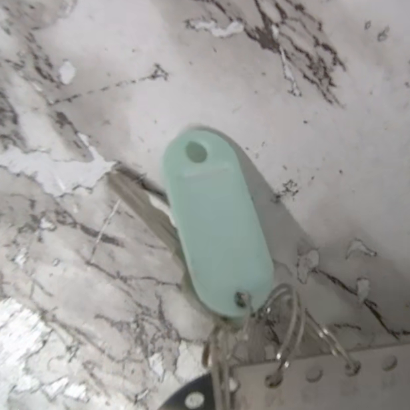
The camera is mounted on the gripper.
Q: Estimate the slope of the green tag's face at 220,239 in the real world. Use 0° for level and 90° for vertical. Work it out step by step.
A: Normal (right, down, forward): x=0.08, y=-0.11, z=-0.99
Up: x=-0.03, y=0.16, z=-0.99
Result: 16 degrees
